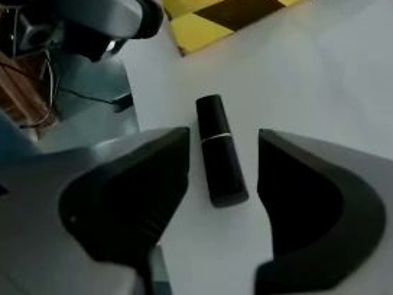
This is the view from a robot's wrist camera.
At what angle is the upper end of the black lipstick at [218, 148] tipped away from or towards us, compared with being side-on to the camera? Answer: Away from us by 29 deg.
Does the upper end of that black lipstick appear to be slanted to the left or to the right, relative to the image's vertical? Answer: To the left.
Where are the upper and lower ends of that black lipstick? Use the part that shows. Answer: [207, 95] and [231, 205]
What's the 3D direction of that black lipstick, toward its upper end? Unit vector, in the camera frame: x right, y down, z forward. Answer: [-0.12, -0.87, 0.48]
